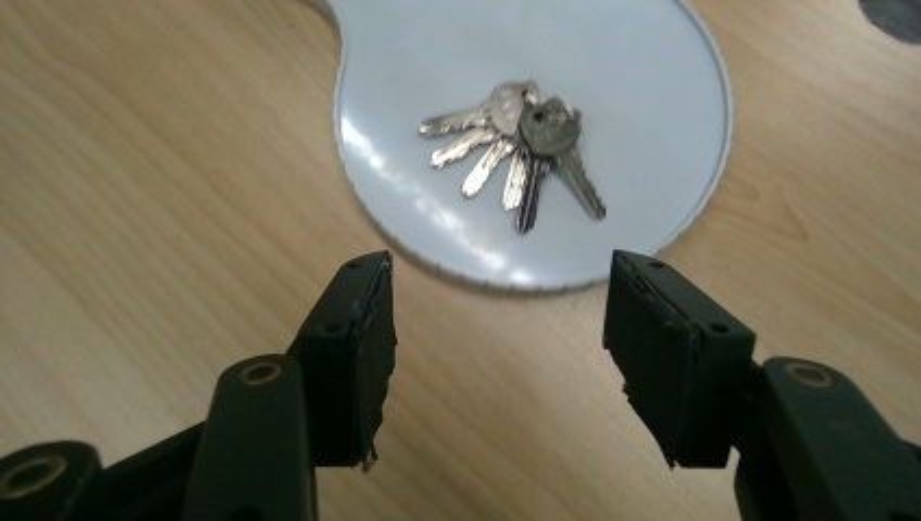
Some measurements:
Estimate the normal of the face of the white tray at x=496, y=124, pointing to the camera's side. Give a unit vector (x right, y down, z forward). [-0.04, -0.25, -0.97]
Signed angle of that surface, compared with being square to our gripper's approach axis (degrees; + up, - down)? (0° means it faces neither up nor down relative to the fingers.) 32
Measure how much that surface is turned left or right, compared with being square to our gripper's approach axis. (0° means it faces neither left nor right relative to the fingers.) 3 deg left
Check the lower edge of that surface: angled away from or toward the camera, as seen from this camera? toward
